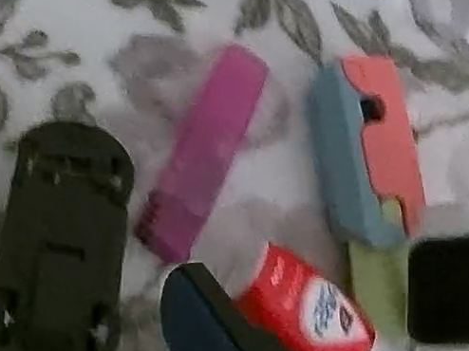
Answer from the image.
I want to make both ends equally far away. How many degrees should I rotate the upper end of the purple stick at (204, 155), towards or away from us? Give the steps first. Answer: Ends: upper (247, 48); lower (155, 259)
Axis, lower to upper (right, down, forward): (0.34, -0.81, 0.48)
Result: turn it 31° towards us
